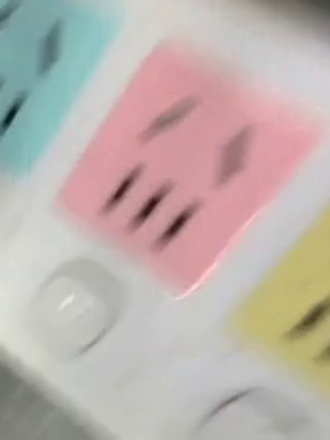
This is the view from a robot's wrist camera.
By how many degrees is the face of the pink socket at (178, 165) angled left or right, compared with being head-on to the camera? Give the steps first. Normal (right, down, forward): [-0.31, 0.00, -0.95]
Result: left by 17 degrees
